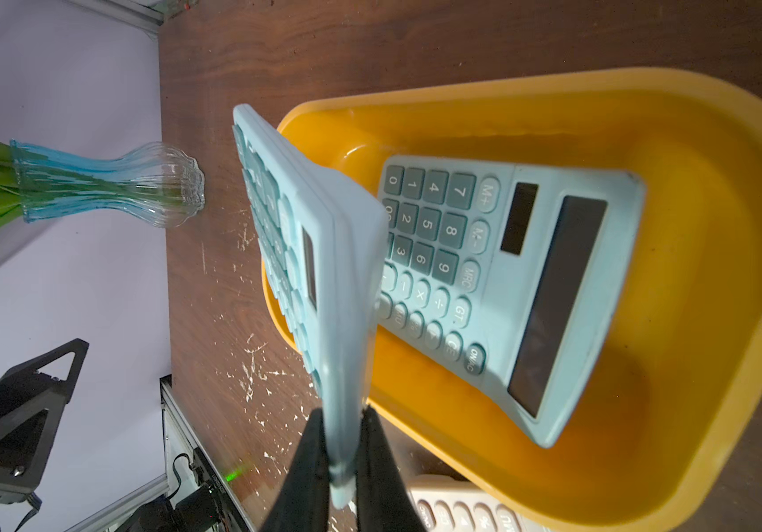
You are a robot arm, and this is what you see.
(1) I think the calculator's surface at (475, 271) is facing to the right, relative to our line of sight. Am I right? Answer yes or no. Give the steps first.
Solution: Normal (right, down, forward): x=-0.69, y=0.10, z=-0.72
Result: no
